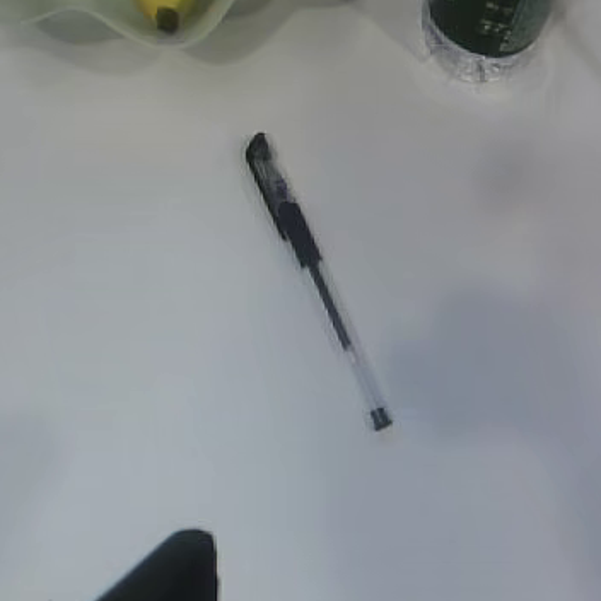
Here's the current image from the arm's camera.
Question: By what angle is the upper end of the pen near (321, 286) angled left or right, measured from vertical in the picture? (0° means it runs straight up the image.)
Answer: Left by 26°

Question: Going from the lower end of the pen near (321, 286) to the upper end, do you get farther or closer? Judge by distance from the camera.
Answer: Farther

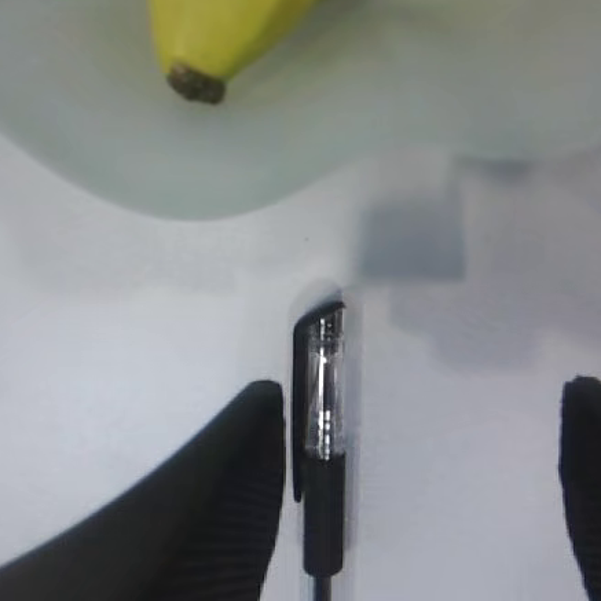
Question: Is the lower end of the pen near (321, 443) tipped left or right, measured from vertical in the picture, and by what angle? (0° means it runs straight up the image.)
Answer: Right by 2°

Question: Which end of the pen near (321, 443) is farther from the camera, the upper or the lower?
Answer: Lower

